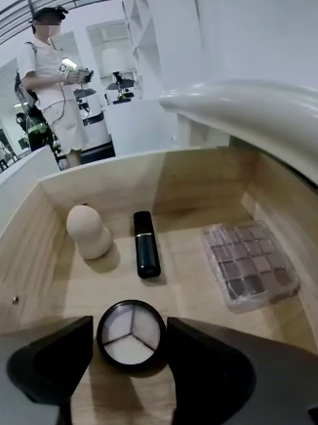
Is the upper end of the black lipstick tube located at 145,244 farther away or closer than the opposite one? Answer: farther away
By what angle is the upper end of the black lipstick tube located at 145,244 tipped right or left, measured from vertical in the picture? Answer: 8 deg left
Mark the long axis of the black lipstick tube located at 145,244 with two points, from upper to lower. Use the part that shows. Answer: 140,211 and 150,278
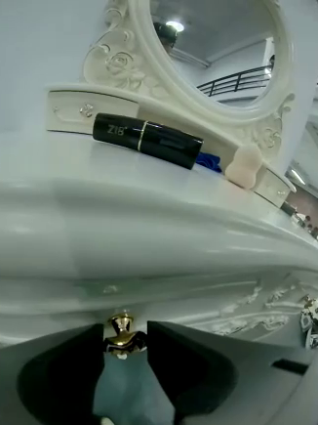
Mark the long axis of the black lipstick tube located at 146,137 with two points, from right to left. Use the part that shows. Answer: 197,155 and 93,125
